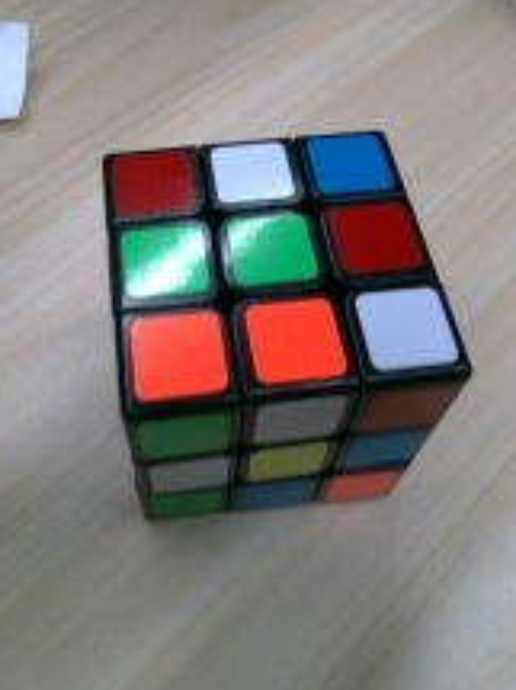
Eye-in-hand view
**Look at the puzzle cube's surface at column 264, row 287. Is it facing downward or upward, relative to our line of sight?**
up

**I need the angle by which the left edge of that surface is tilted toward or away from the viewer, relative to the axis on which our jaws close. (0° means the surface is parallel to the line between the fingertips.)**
toward by 2 deg

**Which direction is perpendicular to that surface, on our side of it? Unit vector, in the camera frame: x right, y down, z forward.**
(0.06, -0.50, -0.87)

